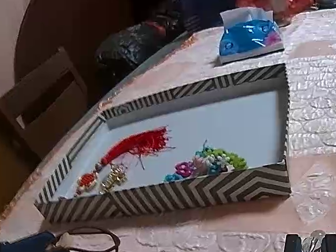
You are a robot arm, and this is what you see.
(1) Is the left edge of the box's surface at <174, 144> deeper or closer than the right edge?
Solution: deeper
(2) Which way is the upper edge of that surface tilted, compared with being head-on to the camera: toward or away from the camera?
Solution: away
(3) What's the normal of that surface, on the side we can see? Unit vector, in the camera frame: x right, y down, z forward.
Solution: x=-0.39, y=-0.82, z=-0.42
